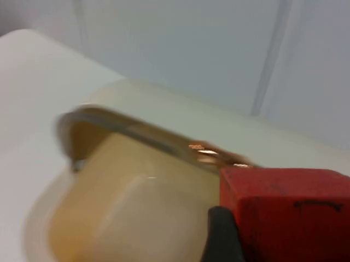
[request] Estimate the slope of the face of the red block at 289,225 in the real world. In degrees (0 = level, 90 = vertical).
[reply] 49 degrees.
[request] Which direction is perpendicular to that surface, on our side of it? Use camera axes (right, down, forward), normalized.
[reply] x=-0.08, y=0.06, z=-0.99
